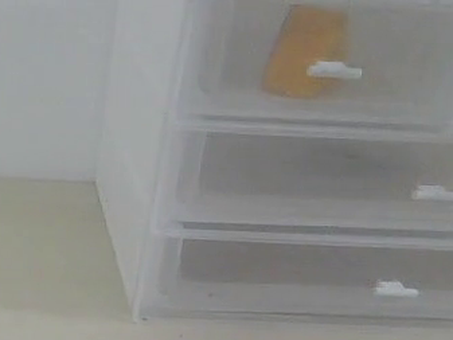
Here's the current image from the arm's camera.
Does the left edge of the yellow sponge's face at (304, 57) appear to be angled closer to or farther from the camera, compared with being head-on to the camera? closer to the camera
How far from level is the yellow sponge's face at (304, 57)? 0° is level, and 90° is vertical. 86°
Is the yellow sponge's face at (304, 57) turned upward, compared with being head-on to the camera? nope
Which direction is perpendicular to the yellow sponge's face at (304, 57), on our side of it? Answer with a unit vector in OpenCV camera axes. [0.18, 0.44, -0.88]
